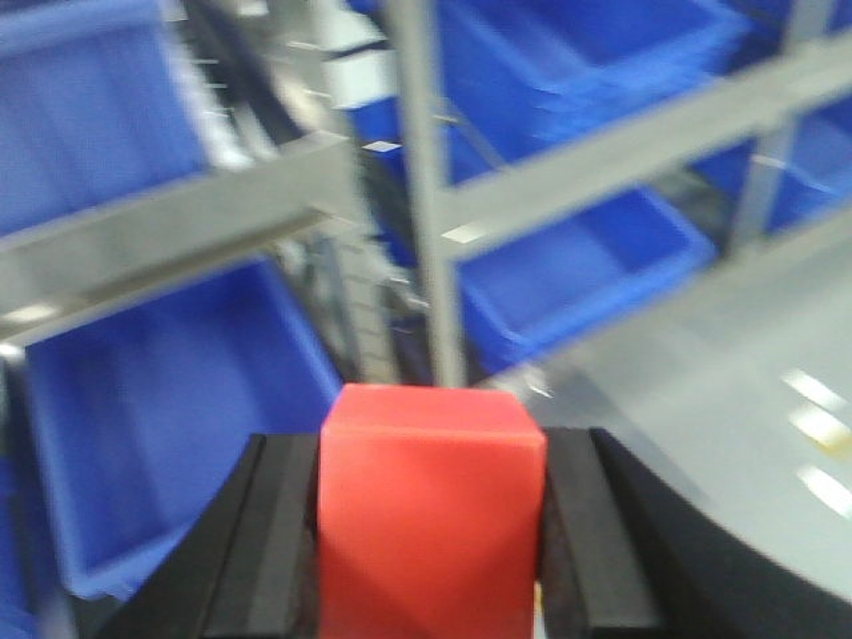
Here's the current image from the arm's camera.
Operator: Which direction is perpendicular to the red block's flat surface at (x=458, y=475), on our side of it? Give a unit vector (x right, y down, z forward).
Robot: (0.03, 0.17, -0.99)
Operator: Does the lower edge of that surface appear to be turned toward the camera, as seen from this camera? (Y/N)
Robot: N
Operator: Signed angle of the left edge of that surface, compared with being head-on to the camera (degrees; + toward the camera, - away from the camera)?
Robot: 4
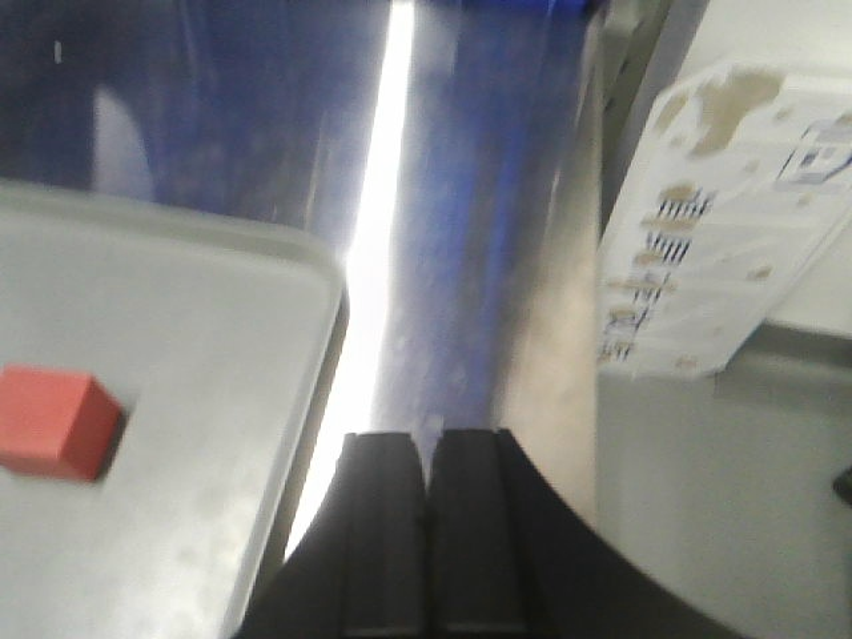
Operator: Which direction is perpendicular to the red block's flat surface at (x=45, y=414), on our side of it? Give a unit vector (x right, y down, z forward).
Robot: (0.15, -0.51, -0.85)
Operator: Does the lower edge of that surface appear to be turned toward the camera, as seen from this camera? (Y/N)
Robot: Y
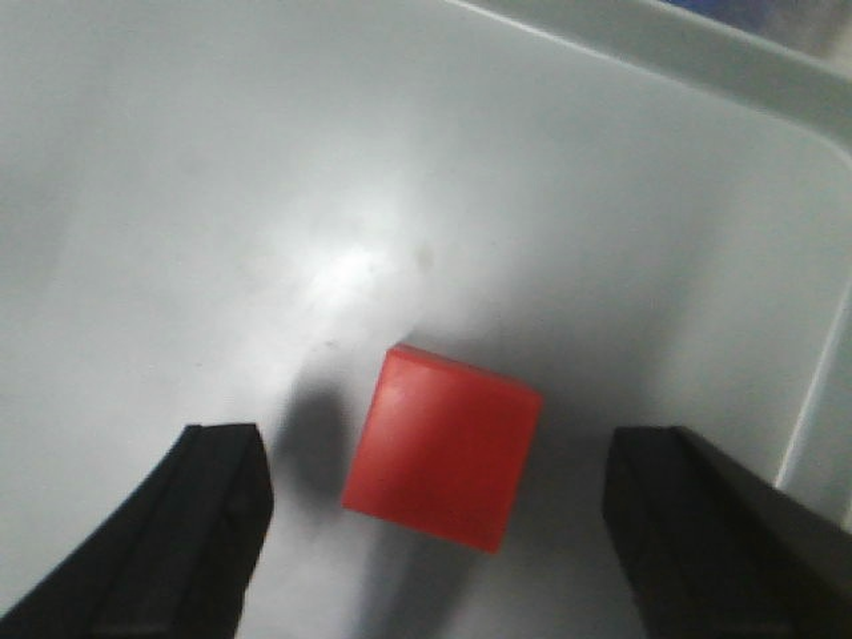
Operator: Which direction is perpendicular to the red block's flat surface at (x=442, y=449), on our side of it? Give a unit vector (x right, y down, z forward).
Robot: (-0.06, -0.02, -1.00)
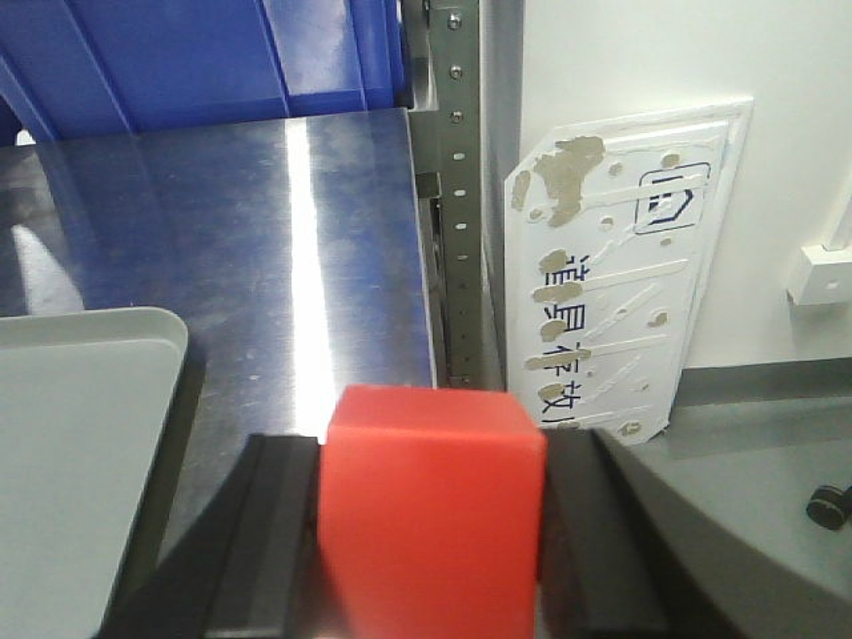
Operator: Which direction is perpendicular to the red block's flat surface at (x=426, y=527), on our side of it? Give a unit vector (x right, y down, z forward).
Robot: (0.09, 0.07, -0.99)
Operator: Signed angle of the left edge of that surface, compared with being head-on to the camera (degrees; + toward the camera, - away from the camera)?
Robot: 5
